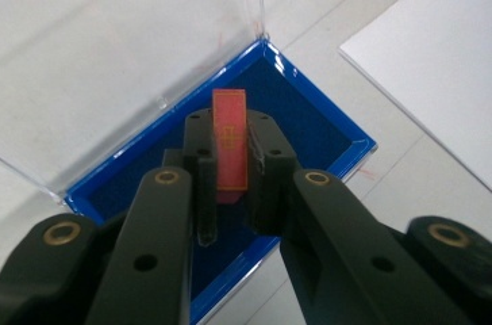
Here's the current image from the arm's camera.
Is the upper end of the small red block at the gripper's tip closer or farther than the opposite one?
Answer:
Farther.
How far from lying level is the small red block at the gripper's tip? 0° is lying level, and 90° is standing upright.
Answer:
6 degrees.
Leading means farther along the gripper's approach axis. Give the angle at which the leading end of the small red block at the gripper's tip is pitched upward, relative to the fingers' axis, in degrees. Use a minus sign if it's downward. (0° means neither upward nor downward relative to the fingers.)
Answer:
64
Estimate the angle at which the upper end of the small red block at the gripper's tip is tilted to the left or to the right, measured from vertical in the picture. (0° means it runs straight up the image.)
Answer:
Left by 2 degrees.
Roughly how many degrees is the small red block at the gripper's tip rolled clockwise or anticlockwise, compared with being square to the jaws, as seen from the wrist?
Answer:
Anticlockwise by 2 degrees.
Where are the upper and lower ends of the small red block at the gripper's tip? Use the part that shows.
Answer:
x=230, y=89 and x=234, y=203
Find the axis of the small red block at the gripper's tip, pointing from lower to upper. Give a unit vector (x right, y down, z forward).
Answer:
x=-0.05, y=-0.99, z=0.15
